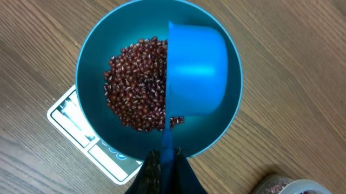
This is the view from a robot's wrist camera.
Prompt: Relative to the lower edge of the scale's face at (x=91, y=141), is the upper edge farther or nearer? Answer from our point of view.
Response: nearer

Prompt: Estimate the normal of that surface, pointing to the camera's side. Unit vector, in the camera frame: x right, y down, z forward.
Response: [0.04, 0.09, -0.99]

